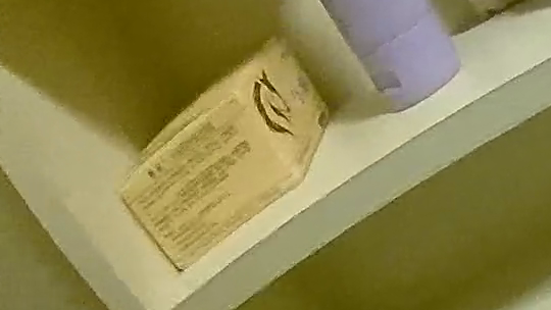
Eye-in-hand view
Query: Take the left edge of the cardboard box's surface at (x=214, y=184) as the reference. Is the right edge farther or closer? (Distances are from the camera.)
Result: Closer.
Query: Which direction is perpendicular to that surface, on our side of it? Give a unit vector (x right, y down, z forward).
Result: x=-0.26, y=0.29, z=-0.92
